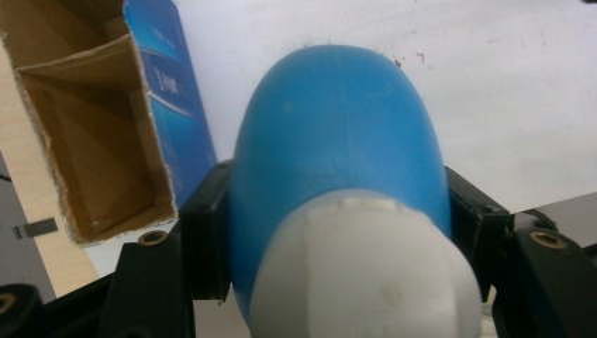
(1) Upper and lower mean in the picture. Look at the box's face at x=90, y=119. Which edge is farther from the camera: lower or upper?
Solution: upper
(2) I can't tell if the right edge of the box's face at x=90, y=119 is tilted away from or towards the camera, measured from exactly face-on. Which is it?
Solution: away
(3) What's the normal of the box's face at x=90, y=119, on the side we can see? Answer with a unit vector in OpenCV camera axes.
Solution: x=0.97, y=-0.24, z=-0.01
